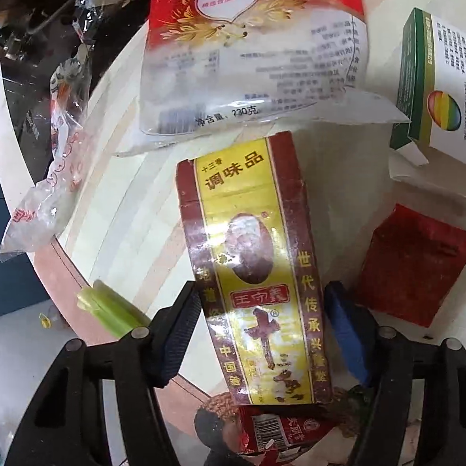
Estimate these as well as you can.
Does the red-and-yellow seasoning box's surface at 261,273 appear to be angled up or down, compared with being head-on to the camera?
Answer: Down
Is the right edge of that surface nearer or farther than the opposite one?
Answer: Nearer
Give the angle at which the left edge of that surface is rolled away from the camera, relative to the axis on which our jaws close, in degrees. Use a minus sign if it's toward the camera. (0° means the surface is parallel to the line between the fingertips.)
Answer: 13
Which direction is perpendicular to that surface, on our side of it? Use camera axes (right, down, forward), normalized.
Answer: x=-0.34, y=0.12, z=-0.93
